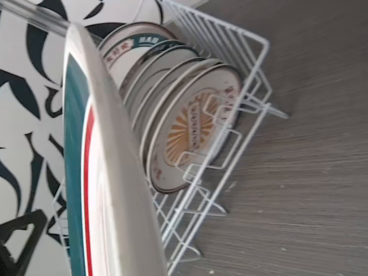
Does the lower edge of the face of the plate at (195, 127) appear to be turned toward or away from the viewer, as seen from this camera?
Away from the viewer
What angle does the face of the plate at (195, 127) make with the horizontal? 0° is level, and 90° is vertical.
85°
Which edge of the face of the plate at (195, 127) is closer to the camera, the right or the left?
The left edge
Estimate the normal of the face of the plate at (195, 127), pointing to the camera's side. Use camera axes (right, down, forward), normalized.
[0.52, 0.48, -0.70]
